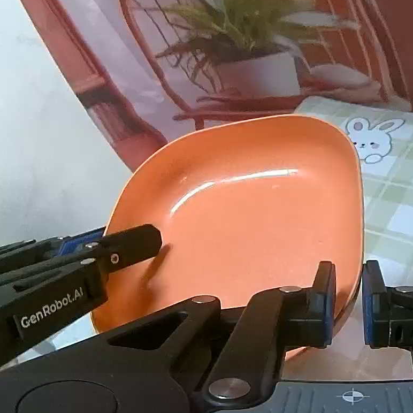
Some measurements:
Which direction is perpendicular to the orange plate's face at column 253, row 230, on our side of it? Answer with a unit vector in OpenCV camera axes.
x=-0.46, y=-0.60, z=-0.66
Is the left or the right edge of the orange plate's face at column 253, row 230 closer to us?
right
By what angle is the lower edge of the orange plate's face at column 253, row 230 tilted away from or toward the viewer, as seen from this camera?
37 degrees toward
